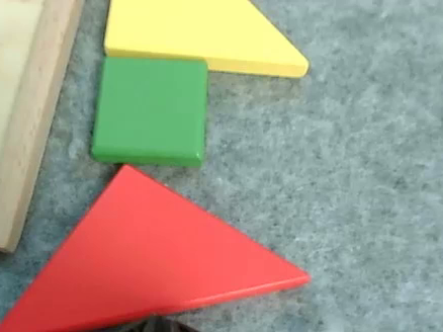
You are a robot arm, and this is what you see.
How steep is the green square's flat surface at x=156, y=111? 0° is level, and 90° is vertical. 3°
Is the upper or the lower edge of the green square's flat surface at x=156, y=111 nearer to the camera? lower
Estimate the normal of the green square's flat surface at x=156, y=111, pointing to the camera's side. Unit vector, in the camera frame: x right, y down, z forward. x=0.05, y=-0.42, z=-0.91
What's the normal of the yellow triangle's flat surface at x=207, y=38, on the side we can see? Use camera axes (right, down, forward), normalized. x=0.09, y=-0.34, z=-0.94
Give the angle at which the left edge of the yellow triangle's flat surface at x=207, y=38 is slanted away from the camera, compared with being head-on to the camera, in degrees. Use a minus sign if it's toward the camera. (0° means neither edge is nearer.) -4
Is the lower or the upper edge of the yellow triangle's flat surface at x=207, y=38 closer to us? lower
